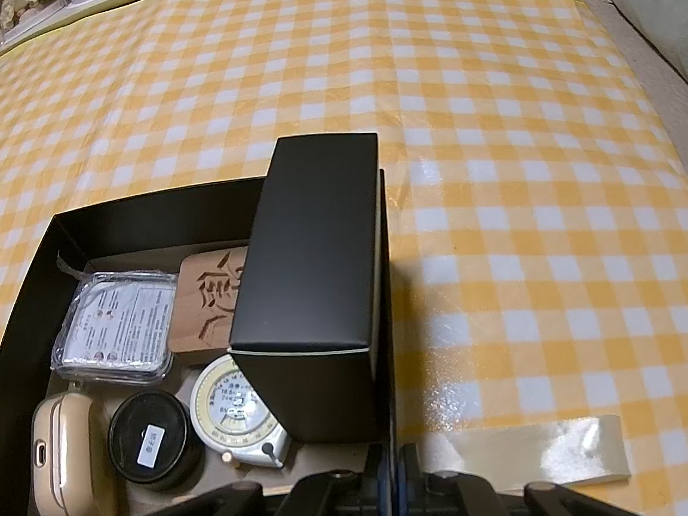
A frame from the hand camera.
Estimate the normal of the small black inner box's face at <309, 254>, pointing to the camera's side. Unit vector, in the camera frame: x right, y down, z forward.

[-0.06, -0.62, -0.79]

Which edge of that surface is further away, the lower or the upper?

The upper edge.

